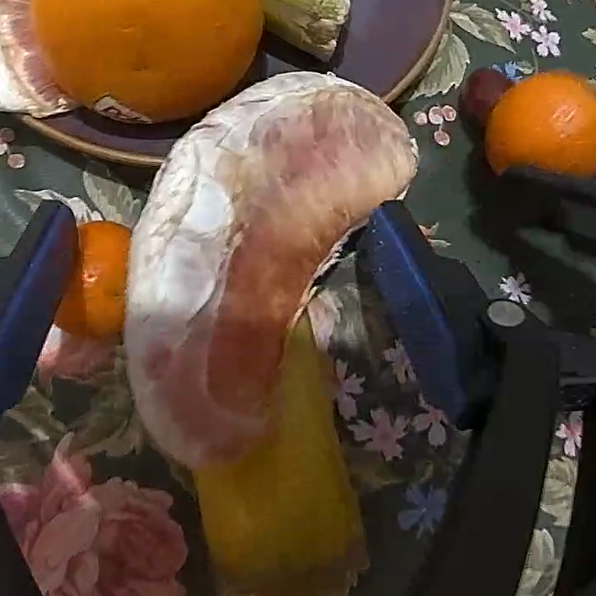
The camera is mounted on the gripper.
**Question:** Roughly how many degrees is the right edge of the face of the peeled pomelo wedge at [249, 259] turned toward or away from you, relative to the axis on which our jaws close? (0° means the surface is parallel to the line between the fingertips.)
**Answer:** away by 28°

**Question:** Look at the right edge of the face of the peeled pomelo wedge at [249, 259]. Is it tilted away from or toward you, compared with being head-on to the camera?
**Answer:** away

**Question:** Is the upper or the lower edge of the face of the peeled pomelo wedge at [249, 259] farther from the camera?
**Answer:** upper

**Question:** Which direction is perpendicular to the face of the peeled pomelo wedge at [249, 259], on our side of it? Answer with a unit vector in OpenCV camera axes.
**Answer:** x=0.59, y=-0.09, z=-0.80

